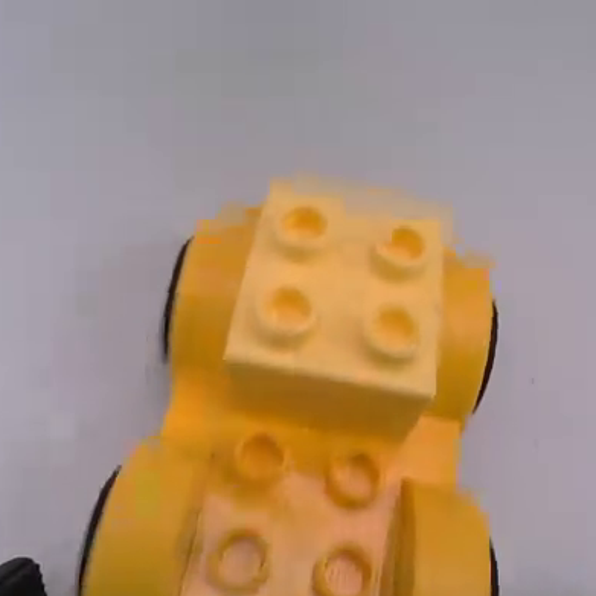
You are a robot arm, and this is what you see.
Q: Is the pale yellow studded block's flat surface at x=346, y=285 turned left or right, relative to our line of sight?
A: right
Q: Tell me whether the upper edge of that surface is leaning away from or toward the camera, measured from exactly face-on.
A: away from the camera
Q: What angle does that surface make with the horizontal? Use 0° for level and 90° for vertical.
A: 2 deg
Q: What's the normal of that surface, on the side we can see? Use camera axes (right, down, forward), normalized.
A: (0.09, -0.54, -0.84)
